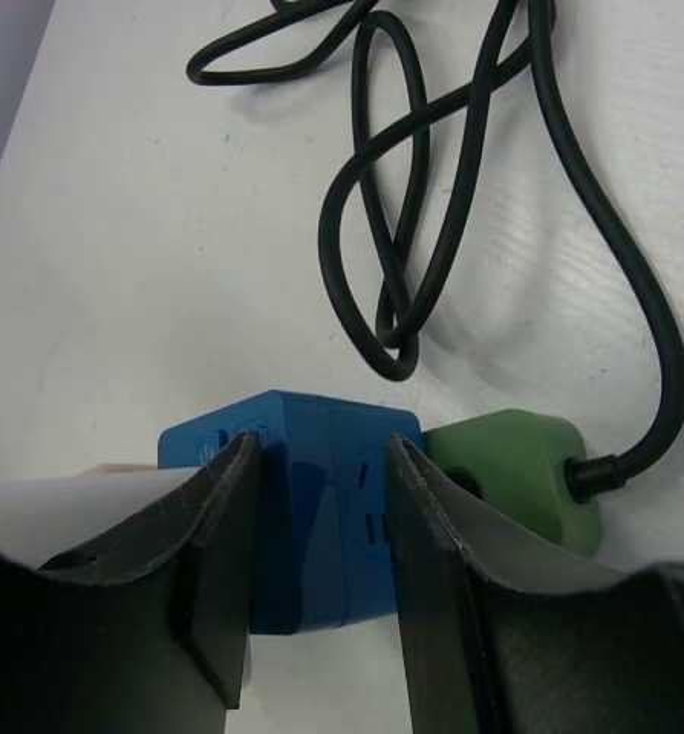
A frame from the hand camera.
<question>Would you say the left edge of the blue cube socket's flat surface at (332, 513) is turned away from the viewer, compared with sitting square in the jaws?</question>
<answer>No</answer>
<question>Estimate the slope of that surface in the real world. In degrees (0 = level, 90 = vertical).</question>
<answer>86°</answer>
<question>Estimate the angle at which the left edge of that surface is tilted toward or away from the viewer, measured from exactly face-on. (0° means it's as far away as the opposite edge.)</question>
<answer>Toward by 45°</answer>
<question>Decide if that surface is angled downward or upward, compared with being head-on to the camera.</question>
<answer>Up</answer>
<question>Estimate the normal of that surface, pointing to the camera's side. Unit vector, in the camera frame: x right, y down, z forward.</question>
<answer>(0.71, -0.29, -0.65)</answer>
